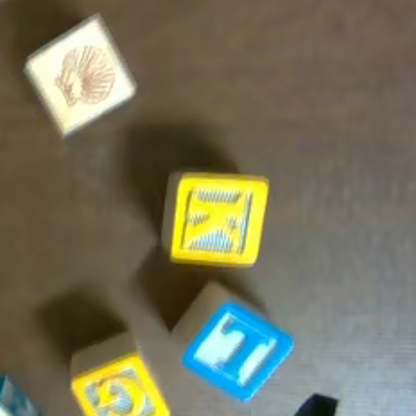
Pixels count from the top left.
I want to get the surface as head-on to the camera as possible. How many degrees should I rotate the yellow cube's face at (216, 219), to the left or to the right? turn it 10° to the left
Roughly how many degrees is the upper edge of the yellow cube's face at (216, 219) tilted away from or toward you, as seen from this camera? 12° toward me
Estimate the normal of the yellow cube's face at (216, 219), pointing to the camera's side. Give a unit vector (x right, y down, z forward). (0.17, 0.18, -0.97)
